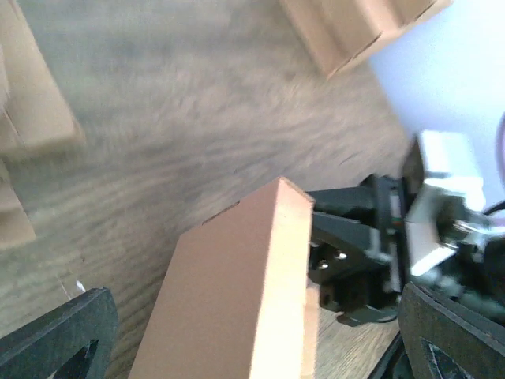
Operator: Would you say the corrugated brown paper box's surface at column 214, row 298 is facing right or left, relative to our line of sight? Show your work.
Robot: Normal (right, down, forward): (-0.76, -0.50, -0.41)
Result: left
